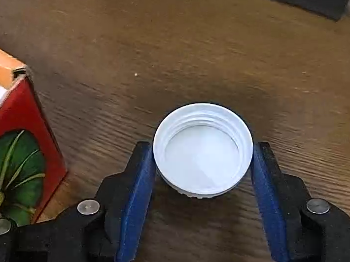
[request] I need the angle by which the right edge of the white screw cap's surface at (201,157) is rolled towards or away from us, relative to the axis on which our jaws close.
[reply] 6° away from us
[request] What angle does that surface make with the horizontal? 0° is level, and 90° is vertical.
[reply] 10°
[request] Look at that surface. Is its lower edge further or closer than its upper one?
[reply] closer
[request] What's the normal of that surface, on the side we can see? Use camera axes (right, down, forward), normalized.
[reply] [0.02, -0.38, -0.92]
